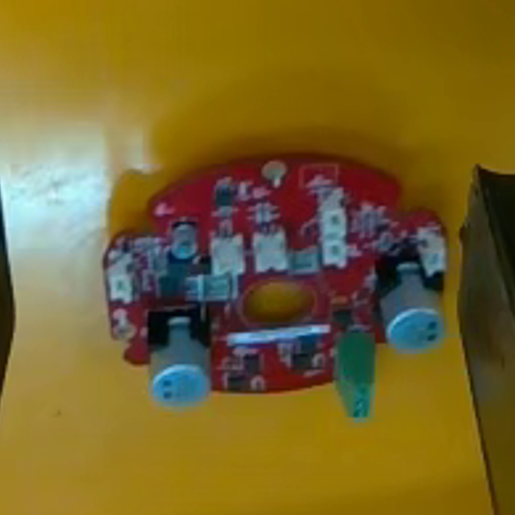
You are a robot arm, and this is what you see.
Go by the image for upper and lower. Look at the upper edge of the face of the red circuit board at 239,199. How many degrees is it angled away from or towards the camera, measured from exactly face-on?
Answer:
48 deg towards.
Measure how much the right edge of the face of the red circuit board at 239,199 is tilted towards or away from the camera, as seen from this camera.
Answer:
7 deg away.
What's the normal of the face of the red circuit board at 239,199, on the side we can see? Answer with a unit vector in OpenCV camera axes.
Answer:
x=0.09, y=0.77, z=-0.63
